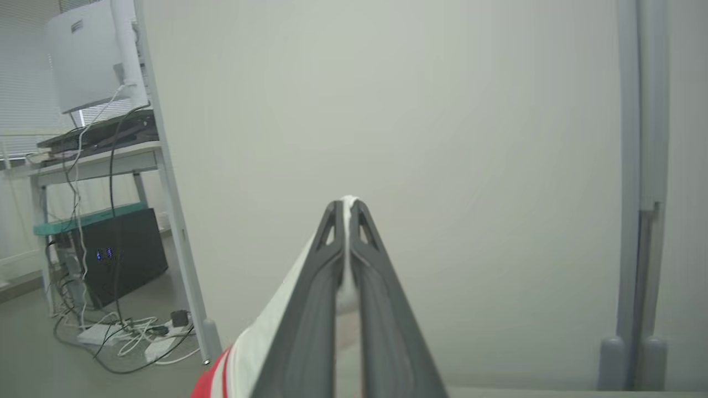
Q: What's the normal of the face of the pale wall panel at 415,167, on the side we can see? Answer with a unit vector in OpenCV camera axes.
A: x=-0.23, y=0.23, z=-0.95
